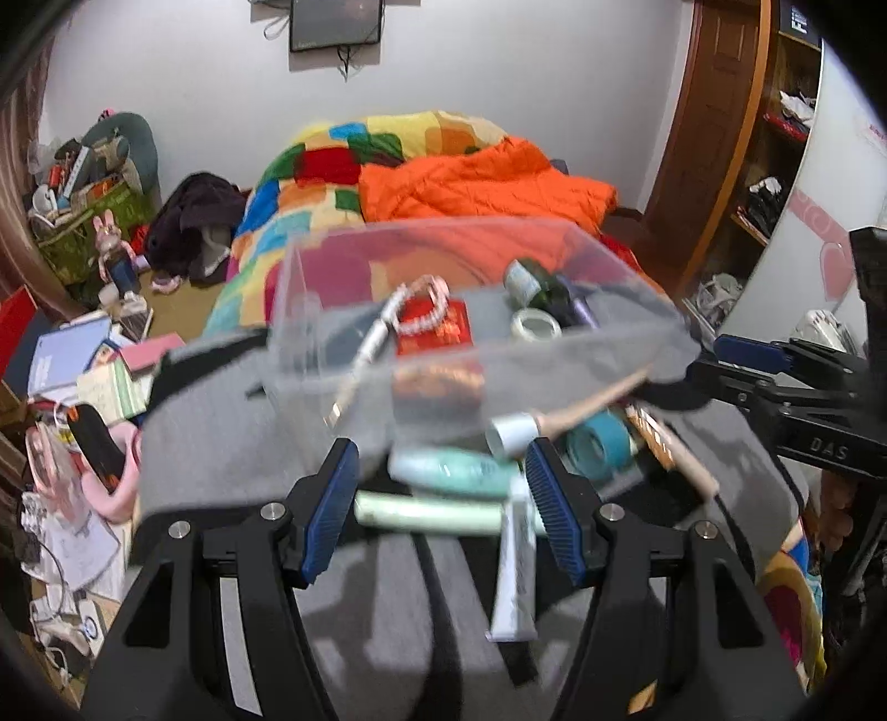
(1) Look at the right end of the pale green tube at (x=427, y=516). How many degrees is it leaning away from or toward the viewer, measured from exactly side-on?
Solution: Away from the viewer by 1 degree
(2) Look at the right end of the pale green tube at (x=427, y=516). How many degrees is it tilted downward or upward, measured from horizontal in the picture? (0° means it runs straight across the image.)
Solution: Downward by 6 degrees
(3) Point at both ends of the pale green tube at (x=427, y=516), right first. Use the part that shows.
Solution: (x=502, y=522) and (x=353, y=505)
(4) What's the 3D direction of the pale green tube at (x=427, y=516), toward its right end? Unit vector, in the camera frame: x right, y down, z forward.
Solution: (0.99, 0.11, 0.00)
